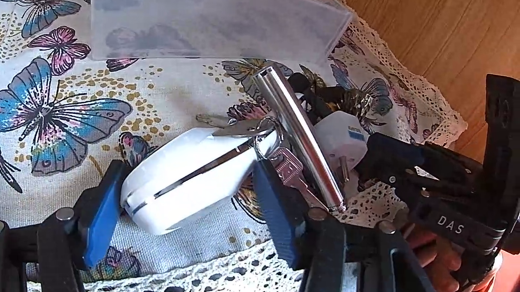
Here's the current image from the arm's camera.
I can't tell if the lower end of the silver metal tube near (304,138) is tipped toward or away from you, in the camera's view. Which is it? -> Away from me
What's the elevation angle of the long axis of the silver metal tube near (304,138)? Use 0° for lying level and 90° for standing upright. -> 34°
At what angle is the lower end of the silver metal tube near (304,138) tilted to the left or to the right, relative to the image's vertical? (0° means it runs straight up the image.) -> 27° to the right
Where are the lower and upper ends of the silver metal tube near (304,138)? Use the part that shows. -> (338,211) and (264,67)
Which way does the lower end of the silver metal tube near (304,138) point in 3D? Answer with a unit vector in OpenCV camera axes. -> (0.47, 0.71, 0.52)
